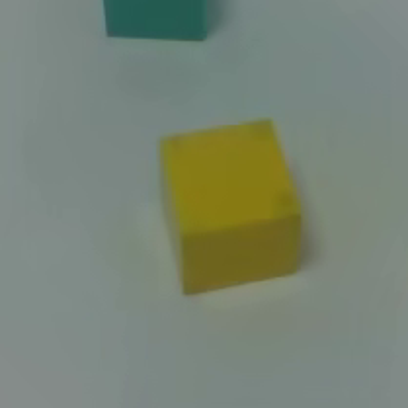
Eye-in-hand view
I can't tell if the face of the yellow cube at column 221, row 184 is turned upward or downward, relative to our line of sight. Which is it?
Upward.
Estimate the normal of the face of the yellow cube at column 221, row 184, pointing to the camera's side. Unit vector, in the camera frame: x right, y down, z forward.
[0.03, -0.57, -0.82]
